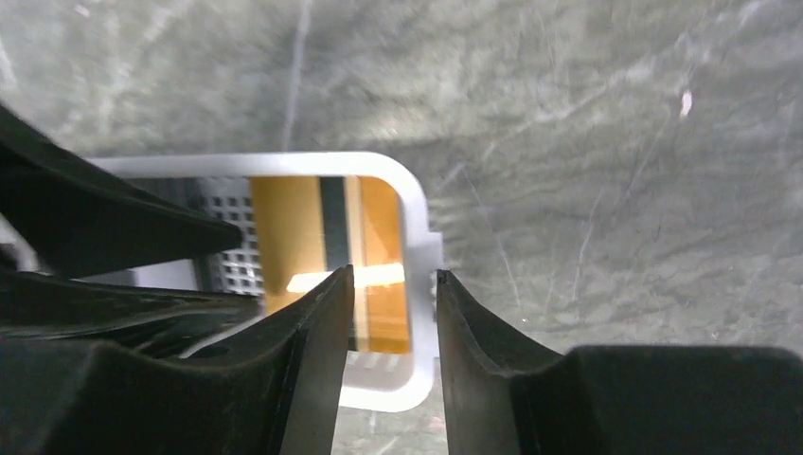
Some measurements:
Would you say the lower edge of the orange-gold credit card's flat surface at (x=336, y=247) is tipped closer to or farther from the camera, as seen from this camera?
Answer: farther from the camera
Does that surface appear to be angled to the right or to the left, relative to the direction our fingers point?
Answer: to the left
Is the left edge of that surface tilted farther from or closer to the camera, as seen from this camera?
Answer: farther from the camera
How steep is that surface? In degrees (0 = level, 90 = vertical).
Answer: 5 deg
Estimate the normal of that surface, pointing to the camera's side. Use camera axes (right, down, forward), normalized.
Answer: (-0.36, 0.22, -0.91)
